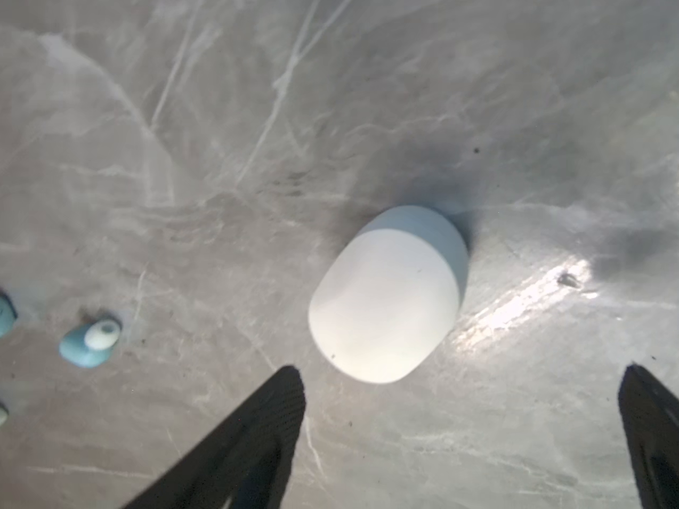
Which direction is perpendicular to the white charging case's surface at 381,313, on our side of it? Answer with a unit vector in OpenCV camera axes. (-0.47, 0.48, -0.74)
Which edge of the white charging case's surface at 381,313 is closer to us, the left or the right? Right
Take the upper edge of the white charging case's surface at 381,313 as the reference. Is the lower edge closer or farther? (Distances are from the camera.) Farther
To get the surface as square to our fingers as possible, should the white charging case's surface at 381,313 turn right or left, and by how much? Turn it right by 12°
